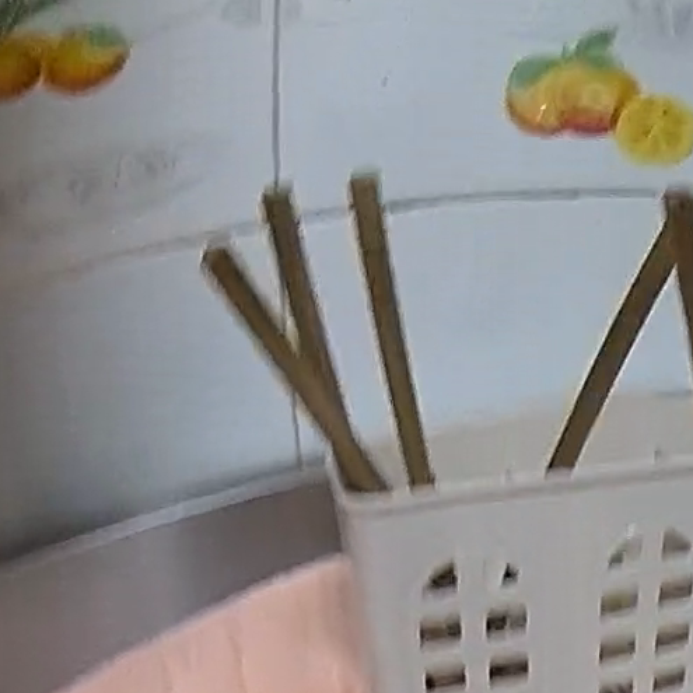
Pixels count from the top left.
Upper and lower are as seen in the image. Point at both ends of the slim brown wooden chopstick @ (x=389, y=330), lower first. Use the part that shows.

(x=422, y=488) and (x=362, y=173)

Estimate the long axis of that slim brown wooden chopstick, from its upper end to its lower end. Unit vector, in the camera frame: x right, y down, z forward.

(0.23, 0.85, 0.48)

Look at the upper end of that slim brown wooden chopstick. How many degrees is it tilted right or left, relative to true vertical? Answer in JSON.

{"direction": "left", "degrees": 7}

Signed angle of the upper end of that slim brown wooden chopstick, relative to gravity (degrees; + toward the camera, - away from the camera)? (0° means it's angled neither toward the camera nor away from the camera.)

18

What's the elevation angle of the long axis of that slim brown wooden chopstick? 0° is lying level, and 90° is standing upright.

71°

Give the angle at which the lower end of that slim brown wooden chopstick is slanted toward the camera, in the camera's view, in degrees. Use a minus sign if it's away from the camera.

-29

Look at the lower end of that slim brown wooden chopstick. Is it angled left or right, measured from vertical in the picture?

right

